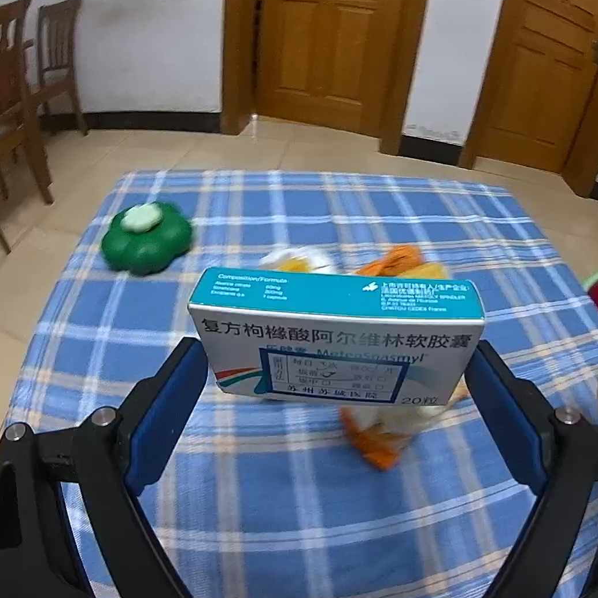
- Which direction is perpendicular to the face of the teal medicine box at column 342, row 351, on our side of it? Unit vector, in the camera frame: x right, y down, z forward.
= (-0.15, 0.69, -0.71)
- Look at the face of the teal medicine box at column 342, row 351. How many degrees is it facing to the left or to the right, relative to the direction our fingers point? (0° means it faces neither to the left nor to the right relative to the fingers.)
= 4° left
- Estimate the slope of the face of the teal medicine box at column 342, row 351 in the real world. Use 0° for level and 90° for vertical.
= 85°
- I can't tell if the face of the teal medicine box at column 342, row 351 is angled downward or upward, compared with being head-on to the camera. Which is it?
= down
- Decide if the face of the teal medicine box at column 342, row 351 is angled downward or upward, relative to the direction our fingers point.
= down
